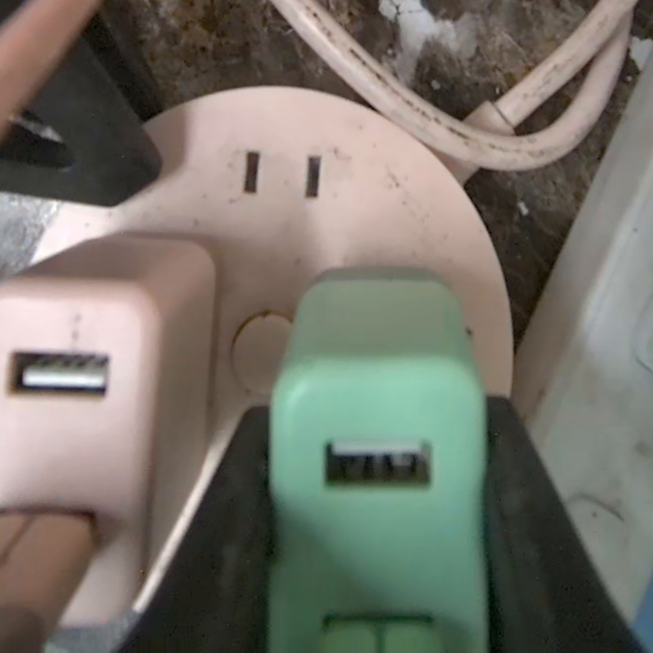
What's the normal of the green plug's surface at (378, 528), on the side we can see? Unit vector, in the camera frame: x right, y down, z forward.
x=-0.05, y=0.18, z=-0.98
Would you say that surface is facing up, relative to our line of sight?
no
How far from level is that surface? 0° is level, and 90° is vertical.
5°
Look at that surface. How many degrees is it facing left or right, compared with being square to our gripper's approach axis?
right by 1°
